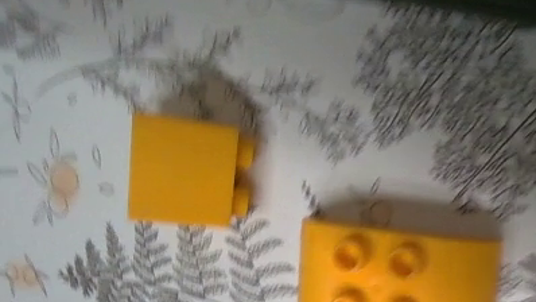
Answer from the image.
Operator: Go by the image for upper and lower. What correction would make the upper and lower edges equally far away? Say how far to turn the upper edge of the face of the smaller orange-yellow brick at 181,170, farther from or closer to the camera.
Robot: turn it farther from the camera by 5°
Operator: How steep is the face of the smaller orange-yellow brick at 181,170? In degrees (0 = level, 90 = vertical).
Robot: 43°
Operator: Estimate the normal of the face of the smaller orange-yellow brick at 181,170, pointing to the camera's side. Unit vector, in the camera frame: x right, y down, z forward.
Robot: (0.18, 0.05, -0.98)
